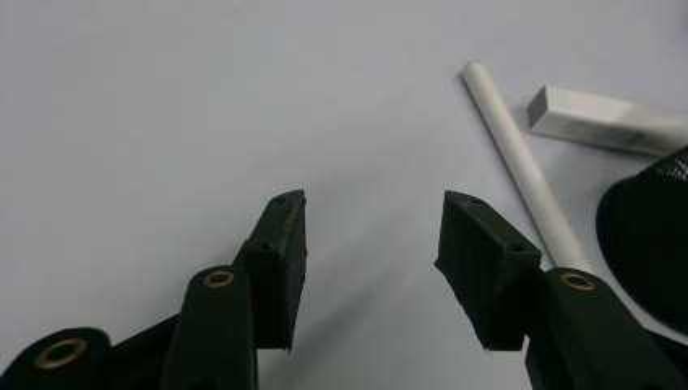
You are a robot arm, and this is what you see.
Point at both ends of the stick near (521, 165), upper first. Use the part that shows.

(469, 61) and (578, 276)

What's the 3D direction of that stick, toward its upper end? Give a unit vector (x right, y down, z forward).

x=-0.23, y=-0.88, z=0.41

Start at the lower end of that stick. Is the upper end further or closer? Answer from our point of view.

further

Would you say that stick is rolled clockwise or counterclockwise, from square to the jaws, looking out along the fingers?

counterclockwise

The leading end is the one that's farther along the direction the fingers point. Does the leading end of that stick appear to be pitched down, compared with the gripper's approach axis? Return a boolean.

false

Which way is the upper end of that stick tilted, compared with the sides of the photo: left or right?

left

